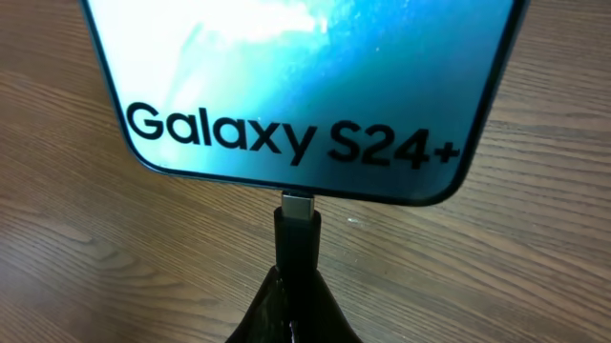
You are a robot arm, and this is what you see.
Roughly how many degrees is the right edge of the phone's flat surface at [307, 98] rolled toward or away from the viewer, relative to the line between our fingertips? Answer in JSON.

{"direction": "toward", "degrees": 7}

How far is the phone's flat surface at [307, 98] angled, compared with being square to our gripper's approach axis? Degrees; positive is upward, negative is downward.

-5

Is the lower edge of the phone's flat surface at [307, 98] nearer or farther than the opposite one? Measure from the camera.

Farther.

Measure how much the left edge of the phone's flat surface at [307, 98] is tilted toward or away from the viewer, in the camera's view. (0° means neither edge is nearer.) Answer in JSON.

{"direction": "away", "degrees": 7}

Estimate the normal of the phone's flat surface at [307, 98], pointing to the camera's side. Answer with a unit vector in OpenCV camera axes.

x=-0.13, y=0.49, z=-0.86

